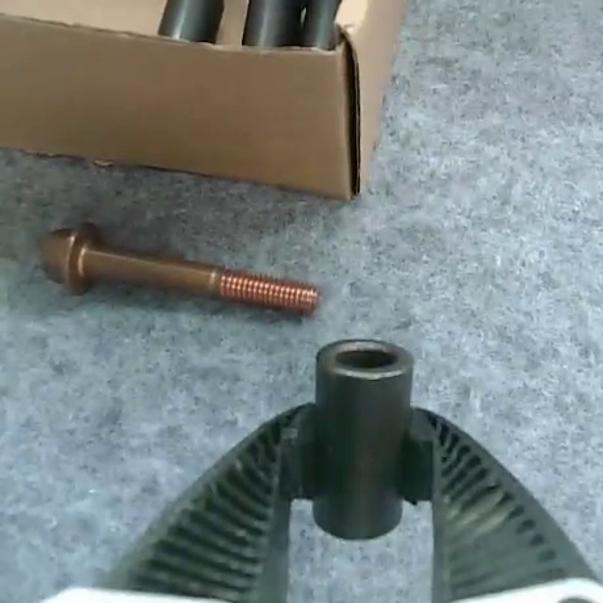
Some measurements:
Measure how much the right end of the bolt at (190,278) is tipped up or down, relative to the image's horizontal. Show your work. Ends: right (319,300); left (39,252)
Result: 10 degrees down
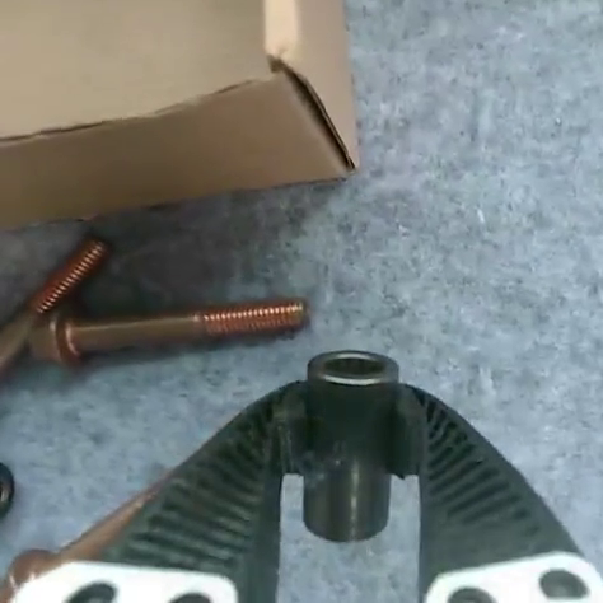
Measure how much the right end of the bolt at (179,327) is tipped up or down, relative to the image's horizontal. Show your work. Ends: right (307,313); left (29,344)
Result: 6 degrees up
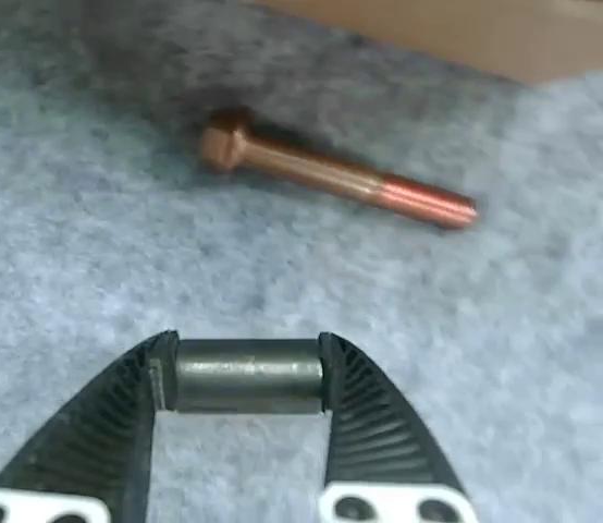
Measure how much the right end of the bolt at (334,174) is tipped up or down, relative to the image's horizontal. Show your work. Ends: right (475,220); left (202,130)
Result: 18 degrees down
